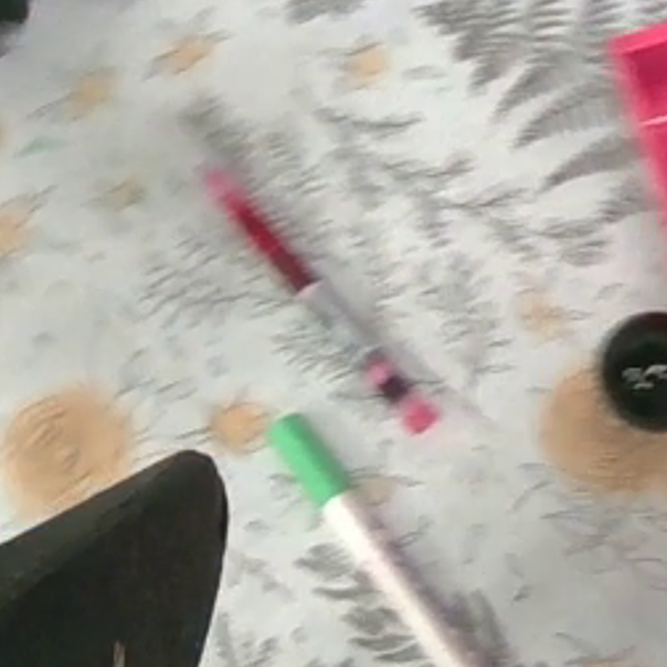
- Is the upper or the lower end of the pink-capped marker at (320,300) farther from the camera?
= the upper end
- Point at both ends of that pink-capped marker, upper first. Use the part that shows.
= (204,170) and (433,423)
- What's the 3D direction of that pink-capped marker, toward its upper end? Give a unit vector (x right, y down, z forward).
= (-0.63, -0.71, 0.33)
